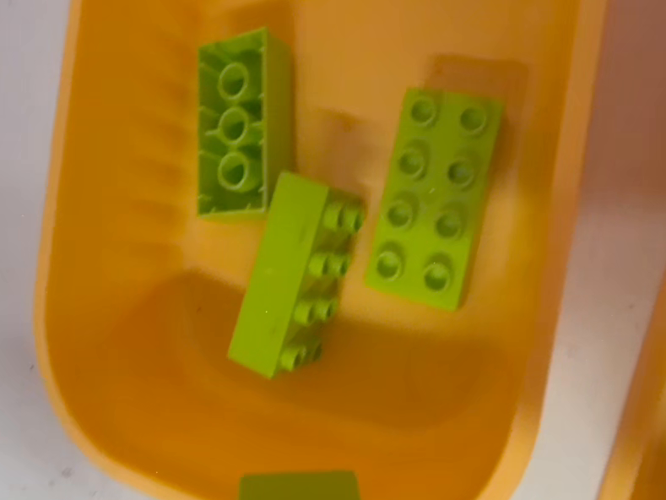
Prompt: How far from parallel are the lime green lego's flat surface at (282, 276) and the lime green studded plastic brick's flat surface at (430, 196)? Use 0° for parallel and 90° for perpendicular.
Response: 1 degree

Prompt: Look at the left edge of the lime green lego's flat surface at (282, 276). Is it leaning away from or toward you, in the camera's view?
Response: away from me

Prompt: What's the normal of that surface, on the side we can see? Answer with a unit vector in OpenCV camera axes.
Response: (-0.37, -0.04, -0.93)

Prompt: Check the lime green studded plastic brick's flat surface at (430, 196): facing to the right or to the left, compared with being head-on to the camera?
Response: to the left

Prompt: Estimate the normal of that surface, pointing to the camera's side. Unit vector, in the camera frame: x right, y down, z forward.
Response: (-0.37, -0.05, -0.93)

